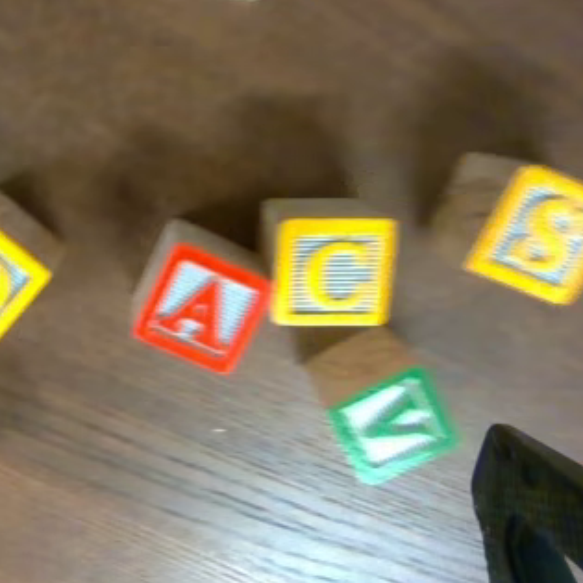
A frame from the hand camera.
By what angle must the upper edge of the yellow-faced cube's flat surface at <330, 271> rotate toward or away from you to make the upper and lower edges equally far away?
Turn it 17 deg away from me
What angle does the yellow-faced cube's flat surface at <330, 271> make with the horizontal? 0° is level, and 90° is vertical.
1 deg
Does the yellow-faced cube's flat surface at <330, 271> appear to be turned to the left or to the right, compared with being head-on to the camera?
To the right
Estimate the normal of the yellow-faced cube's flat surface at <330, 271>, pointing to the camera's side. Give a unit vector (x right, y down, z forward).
(0.21, 0.31, -0.93)
